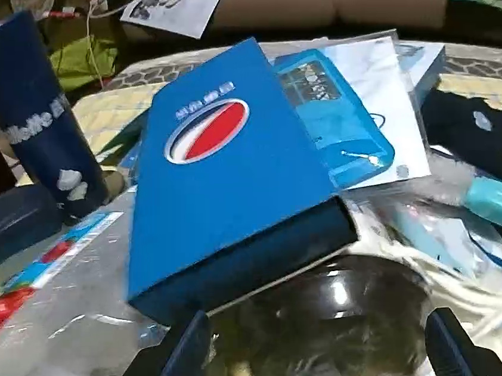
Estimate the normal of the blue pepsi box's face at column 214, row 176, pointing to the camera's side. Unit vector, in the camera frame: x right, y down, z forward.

[-0.41, -0.66, -0.63]

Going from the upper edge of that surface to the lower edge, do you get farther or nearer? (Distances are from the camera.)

Nearer.

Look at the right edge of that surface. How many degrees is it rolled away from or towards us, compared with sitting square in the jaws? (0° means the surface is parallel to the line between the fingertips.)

Towards by 18°.

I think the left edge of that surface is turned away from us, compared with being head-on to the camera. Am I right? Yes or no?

Yes.

